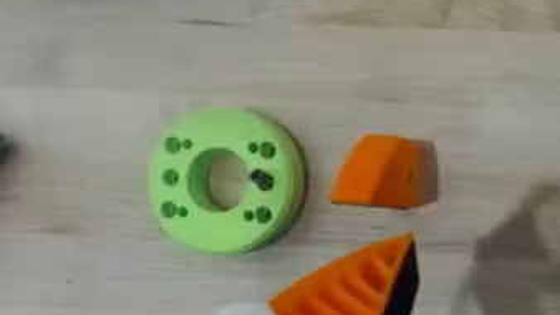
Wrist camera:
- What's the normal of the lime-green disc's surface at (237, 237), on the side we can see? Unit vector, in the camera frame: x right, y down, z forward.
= x=-0.42, y=-0.10, z=-0.90
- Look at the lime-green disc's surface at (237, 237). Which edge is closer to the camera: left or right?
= Right.
